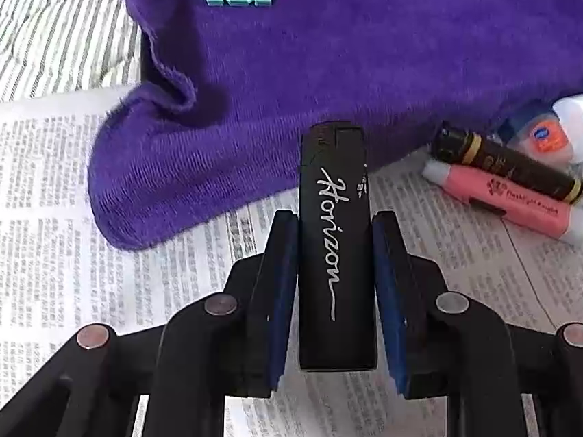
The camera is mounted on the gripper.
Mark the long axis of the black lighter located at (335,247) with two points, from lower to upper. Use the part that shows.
(340,370) and (330,122)

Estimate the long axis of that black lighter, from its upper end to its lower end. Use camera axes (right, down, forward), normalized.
x=0.00, y=0.96, z=-0.27

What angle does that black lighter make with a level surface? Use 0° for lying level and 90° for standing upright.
9 degrees

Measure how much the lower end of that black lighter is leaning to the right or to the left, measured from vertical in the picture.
right by 2 degrees

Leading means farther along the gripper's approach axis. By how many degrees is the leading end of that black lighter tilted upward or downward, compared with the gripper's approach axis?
up by 45 degrees

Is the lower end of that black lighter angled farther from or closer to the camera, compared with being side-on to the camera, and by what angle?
closer by 13 degrees

